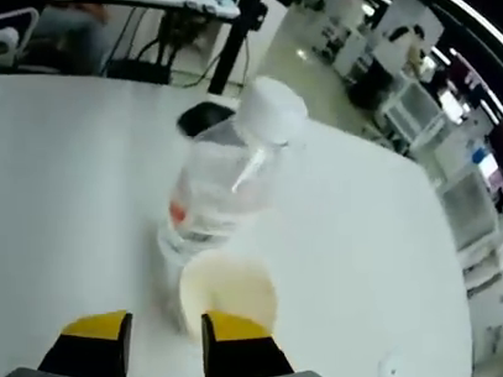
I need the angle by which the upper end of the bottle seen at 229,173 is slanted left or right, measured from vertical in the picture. Right by 34°.
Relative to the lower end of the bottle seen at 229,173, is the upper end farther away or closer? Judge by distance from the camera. Closer.
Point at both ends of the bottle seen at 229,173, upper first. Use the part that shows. 286,85 and 167,259
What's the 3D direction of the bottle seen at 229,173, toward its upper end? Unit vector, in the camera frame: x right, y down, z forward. (0.54, -0.67, -0.52)
